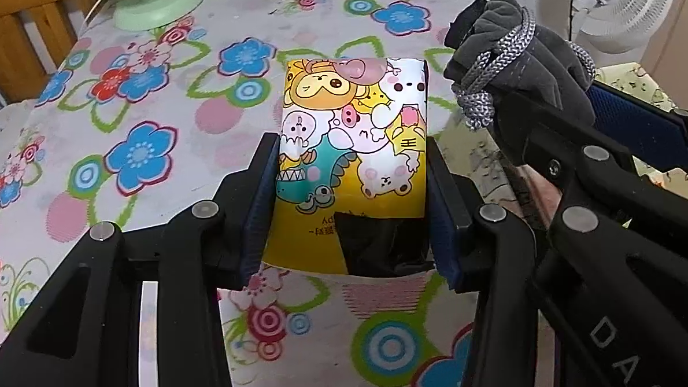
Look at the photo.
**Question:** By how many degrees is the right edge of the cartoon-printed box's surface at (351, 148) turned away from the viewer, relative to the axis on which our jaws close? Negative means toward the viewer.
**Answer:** 3

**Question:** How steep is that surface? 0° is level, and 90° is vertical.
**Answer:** 17 degrees

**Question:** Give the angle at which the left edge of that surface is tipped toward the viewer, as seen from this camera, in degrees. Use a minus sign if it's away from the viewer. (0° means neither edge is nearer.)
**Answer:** 5

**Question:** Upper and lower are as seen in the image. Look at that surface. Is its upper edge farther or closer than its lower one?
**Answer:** farther

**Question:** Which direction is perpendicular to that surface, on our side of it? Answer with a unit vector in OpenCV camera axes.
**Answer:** (0.06, -0.25, -0.97)

